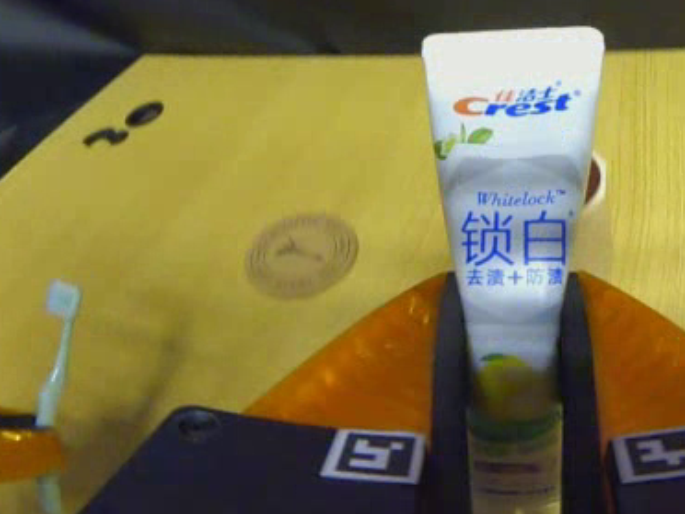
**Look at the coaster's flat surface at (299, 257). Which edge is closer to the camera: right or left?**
right

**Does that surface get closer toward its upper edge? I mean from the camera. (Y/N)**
N

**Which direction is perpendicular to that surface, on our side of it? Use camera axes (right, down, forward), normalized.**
[-0.33, -0.60, -0.73]

